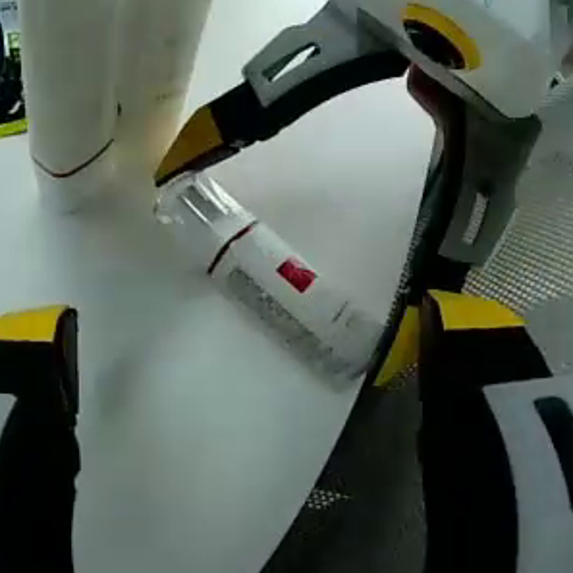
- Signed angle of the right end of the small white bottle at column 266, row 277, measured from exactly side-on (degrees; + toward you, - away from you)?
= 5
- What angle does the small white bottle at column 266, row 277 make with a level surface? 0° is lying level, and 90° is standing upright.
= 1°
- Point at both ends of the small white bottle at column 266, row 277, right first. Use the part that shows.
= column 368, row 364 and column 169, row 183
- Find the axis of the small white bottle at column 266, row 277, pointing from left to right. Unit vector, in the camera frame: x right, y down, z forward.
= (0.74, 0.68, -0.03)
